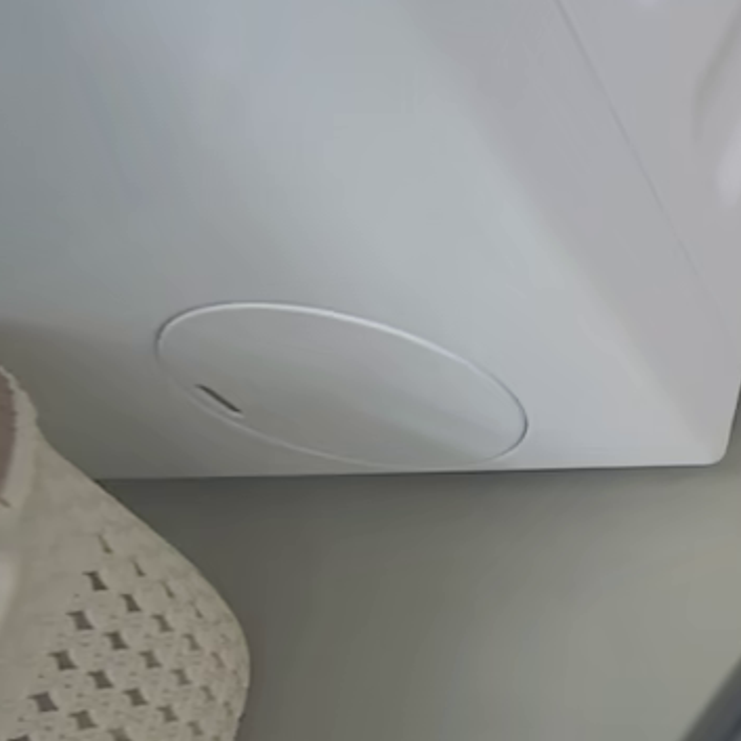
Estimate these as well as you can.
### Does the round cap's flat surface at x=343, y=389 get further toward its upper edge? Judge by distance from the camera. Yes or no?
no

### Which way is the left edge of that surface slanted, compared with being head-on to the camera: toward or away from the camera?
away

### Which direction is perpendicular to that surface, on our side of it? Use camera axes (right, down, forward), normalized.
[-0.30, 0.84, -0.45]

